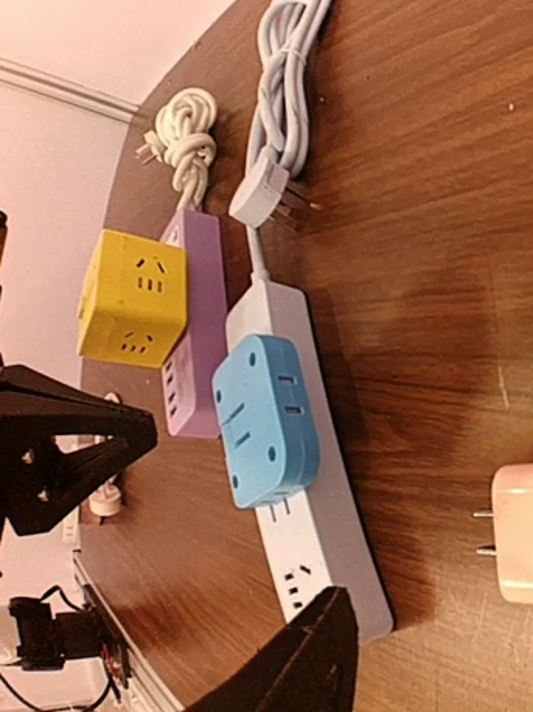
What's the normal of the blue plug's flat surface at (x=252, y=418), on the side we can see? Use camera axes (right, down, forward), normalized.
x=-0.86, y=-0.09, z=-0.50

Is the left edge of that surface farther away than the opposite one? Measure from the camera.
Yep.

